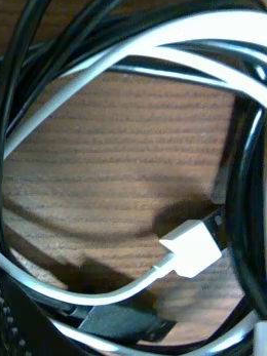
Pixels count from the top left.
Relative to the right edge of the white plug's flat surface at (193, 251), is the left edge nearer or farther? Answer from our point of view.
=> Nearer.
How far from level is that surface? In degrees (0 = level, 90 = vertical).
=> 2 degrees.
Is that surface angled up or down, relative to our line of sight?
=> Down.
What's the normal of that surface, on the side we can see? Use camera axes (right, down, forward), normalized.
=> x=0.53, y=0.29, z=-0.80
